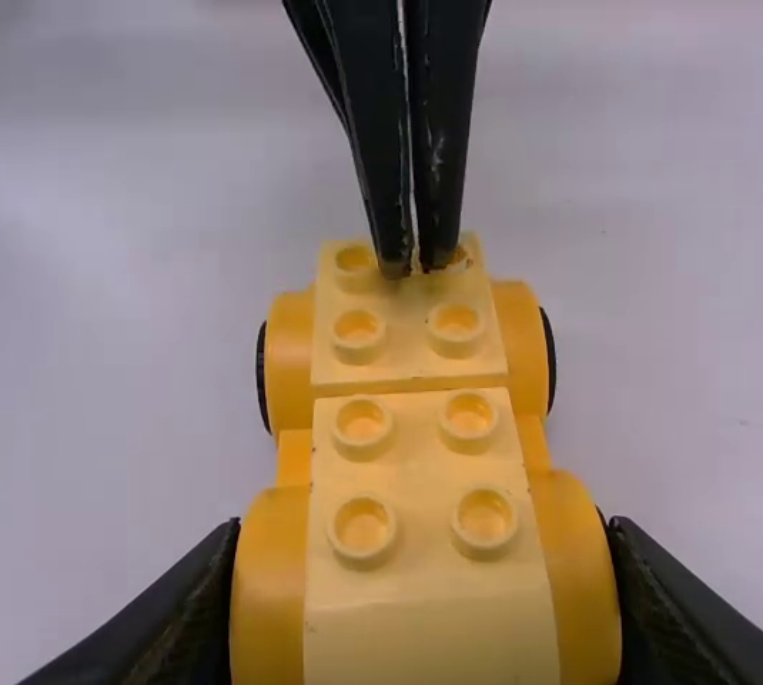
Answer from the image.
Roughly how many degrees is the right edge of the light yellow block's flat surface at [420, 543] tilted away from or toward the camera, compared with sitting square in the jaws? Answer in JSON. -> {"direction": "away", "degrees": 1}
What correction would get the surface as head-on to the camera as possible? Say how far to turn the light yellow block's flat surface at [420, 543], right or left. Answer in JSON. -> {"turn": "right", "degrees": 1}
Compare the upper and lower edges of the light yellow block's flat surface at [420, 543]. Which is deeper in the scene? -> the upper edge
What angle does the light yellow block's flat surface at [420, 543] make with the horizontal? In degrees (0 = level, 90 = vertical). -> 2 deg
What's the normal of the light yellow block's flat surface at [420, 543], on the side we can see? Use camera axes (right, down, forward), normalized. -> [-0.06, -0.64, -0.77]
